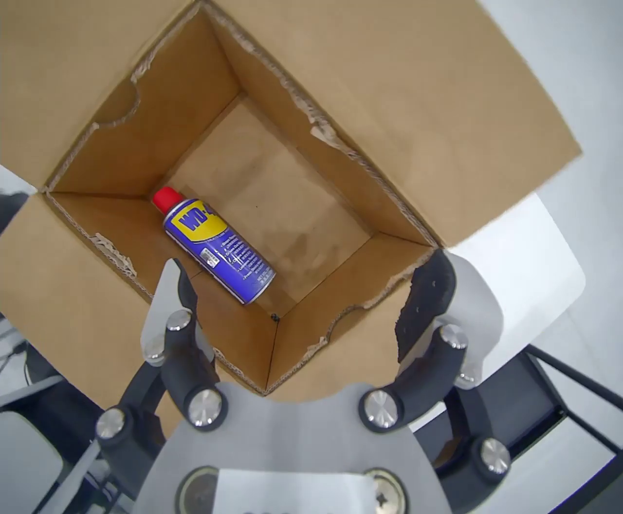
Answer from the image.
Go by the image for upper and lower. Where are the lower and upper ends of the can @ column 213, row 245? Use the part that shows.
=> column 261, row 292 and column 159, row 190
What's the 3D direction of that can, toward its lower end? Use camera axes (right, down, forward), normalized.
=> [0.69, 0.71, 0.14]
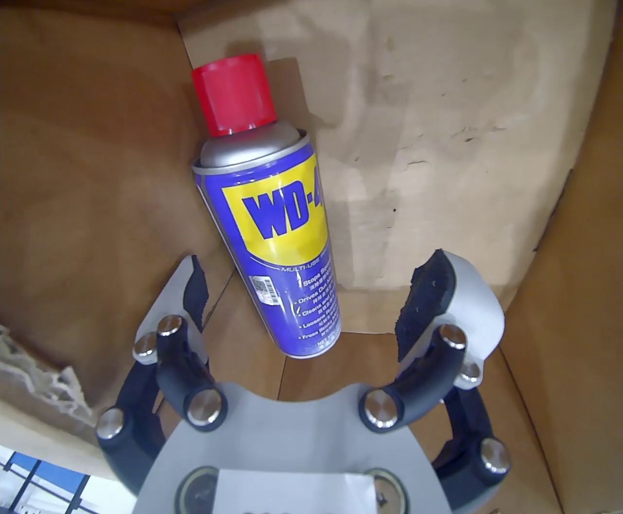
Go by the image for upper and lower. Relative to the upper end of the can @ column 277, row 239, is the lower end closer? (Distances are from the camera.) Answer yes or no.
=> No.
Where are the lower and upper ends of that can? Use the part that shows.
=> column 313, row 356 and column 237, row 115
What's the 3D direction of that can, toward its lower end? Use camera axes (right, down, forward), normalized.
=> [0.18, 0.79, 0.59]
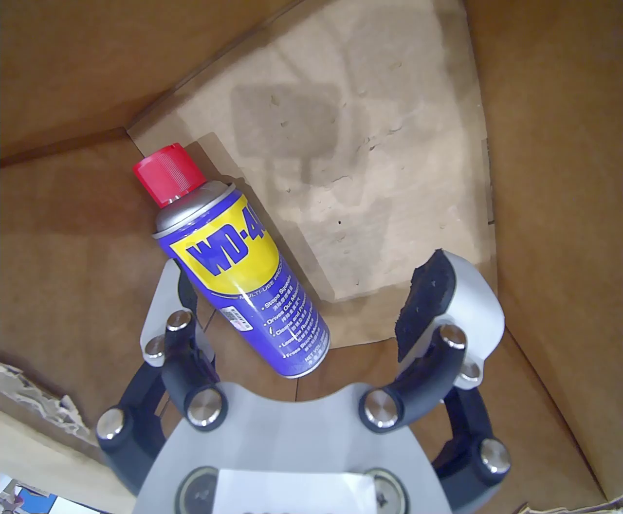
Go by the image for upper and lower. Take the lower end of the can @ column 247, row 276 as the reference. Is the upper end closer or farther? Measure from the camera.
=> Closer.
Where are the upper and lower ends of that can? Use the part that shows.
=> column 175, row 180 and column 316, row 366
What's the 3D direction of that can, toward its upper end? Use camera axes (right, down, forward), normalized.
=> [-0.43, -0.77, -0.47]
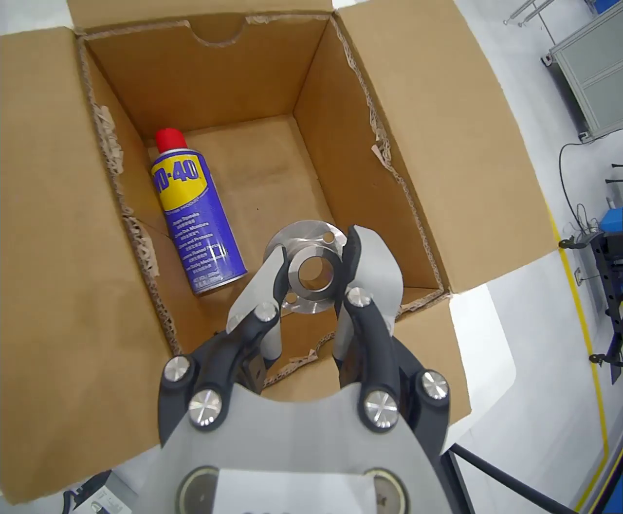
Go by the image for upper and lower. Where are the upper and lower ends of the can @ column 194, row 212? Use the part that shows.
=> column 167, row 128 and column 220, row 286
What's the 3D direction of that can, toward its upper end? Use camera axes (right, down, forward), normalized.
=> [-0.34, -0.94, -0.02]
